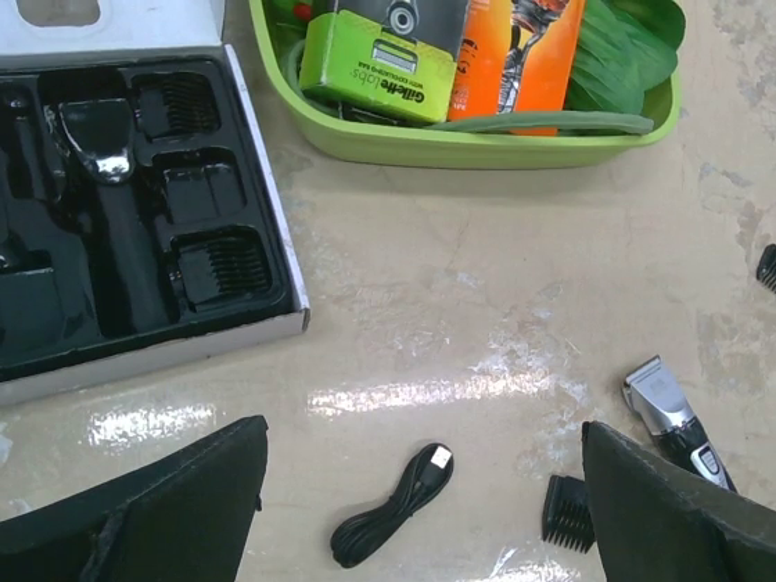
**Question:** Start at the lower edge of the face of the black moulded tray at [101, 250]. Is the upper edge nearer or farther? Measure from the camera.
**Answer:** farther

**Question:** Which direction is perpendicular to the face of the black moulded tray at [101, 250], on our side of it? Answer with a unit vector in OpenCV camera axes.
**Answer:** [0.19, -0.31, -0.93]

